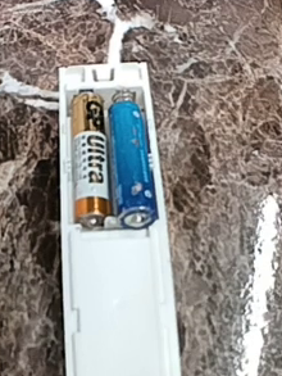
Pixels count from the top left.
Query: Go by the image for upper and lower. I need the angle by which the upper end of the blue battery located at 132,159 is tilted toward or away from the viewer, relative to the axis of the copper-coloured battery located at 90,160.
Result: Away by 9°.
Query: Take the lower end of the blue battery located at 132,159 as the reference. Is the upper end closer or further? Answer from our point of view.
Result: Further.
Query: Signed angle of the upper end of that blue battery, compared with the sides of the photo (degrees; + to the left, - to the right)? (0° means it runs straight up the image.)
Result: 7
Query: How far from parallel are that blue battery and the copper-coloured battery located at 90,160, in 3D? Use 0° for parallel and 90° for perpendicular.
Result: 9°.
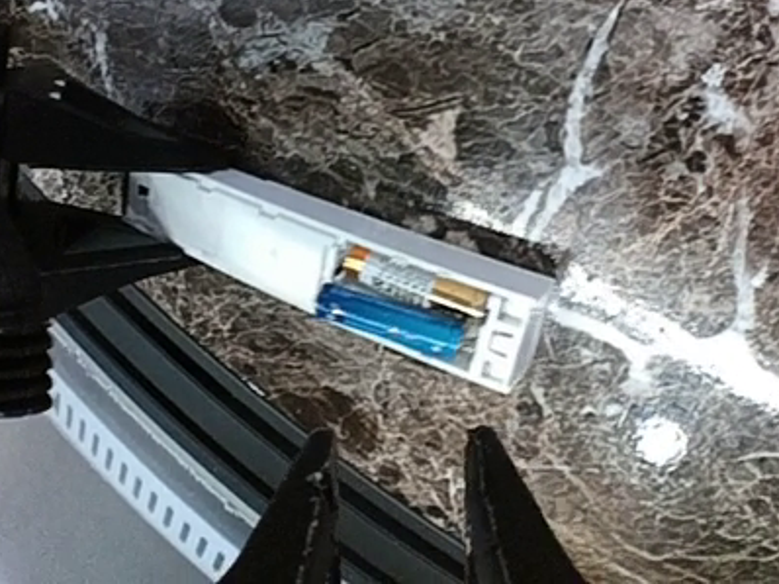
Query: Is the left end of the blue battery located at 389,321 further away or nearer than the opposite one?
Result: Further away.
